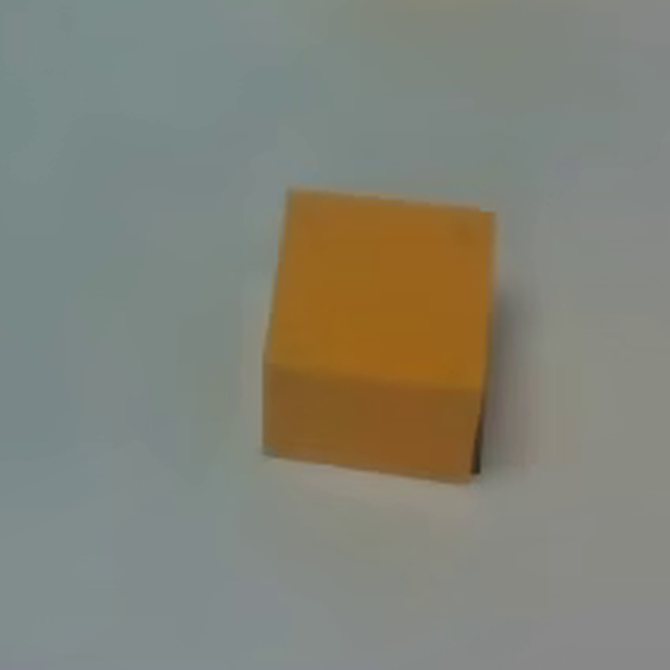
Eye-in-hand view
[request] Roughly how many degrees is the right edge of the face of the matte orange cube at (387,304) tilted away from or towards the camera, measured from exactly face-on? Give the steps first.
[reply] Normal (right, down, forward): x=0.03, y=-0.49, z=-0.87
Result: 3 deg away
